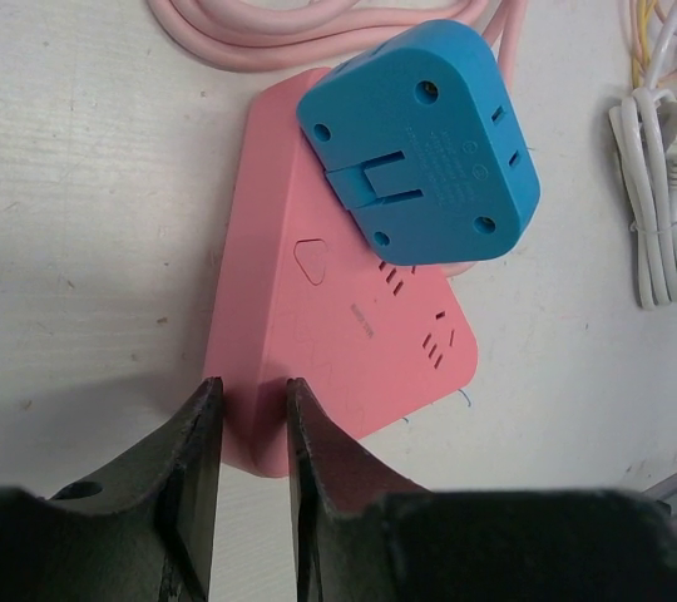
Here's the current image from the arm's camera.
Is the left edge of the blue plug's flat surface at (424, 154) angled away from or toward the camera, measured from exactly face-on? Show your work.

Normal (right, down, forward): [-0.50, 0.68, -0.53]
Result: away from the camera

